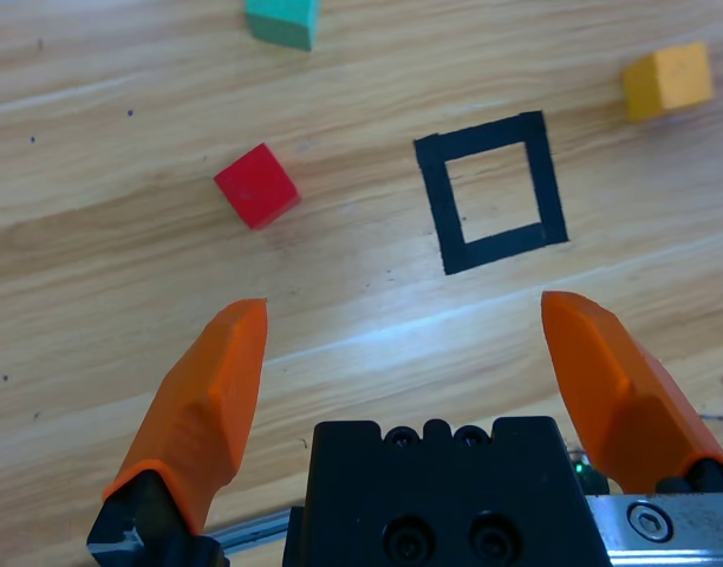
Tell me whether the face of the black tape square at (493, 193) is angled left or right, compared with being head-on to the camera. right
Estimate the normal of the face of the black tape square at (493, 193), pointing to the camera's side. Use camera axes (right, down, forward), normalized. (0.07, 0.08, -0.99)
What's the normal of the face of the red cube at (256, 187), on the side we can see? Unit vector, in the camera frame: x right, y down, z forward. (0.06, 0.08, -1.00)
